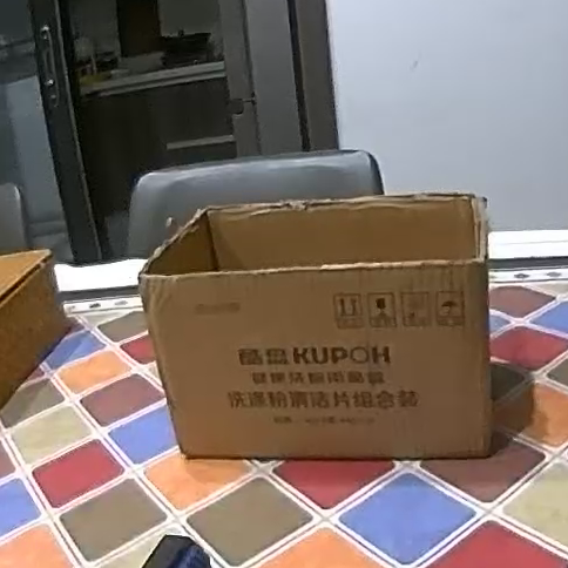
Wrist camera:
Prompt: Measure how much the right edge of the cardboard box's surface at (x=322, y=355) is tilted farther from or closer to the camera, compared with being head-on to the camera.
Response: 13° closer

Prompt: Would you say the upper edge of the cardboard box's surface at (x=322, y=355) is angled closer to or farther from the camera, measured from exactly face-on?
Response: closer

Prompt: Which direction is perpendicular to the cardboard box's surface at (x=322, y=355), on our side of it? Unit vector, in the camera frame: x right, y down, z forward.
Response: x=-0.24, y=0.41, z=-0.88

